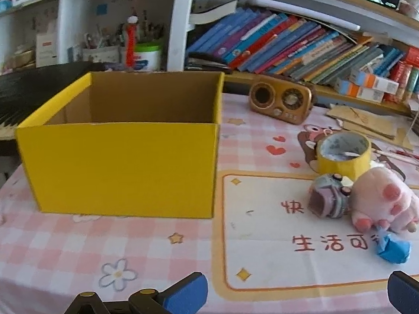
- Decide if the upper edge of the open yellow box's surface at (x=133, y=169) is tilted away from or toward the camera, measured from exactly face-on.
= toward the camera
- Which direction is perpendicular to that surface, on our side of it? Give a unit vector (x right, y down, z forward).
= [-0.03, 0.52, -0.85]
